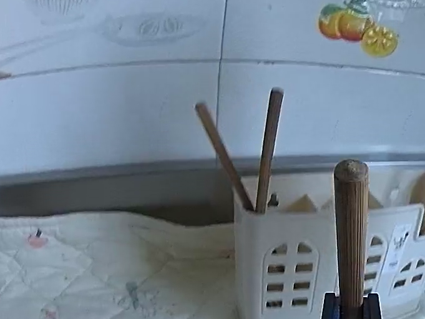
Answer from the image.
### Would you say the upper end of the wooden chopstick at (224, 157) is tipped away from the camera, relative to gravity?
No

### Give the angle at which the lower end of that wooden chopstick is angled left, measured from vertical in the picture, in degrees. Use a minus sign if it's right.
-26

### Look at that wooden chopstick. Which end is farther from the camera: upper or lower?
Lower

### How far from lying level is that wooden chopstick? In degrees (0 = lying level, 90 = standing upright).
64 degrees

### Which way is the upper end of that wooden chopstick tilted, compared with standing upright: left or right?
Left

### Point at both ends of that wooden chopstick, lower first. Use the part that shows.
(251, 212) and (198, 103)

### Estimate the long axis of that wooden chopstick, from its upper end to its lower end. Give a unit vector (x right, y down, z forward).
(0.39, 0.74, 0.55)

